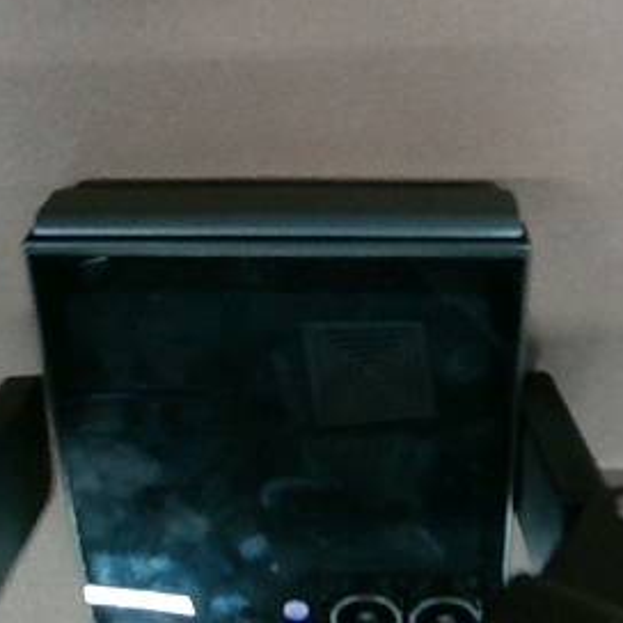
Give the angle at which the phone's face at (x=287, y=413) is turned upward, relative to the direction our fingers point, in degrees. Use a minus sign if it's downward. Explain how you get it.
Normal (right, down, forward): [-0.05, 0.55, -0.83]
Fingers: [0.02, -0.37, 0.93]
Result: -12
